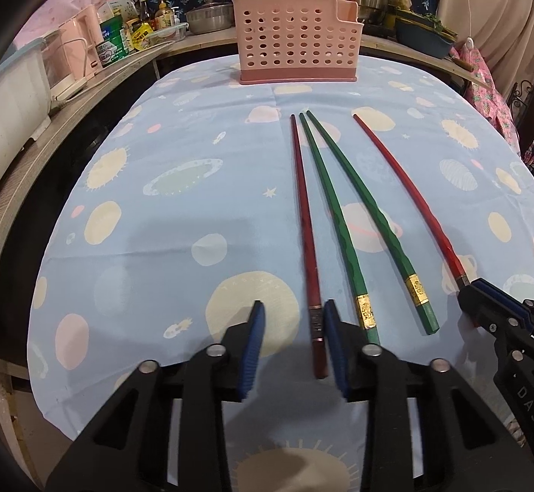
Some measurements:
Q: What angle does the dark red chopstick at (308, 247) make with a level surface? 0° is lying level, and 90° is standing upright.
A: 0 degrees
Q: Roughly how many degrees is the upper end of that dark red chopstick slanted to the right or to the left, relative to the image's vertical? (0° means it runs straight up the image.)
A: left by 6 degrees
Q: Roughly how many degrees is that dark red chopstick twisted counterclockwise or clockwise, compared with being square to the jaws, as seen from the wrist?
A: CCW by 5 degrees
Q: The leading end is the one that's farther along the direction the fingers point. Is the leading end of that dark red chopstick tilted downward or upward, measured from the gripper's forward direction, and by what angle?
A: up by 46 degrees
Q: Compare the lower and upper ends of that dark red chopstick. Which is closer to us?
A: lower
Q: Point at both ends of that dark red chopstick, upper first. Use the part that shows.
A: (292, 115) and (321, 379)
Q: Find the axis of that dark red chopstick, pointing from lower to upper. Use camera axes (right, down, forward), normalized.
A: x=-0.01, y=-0.87, z=0.48
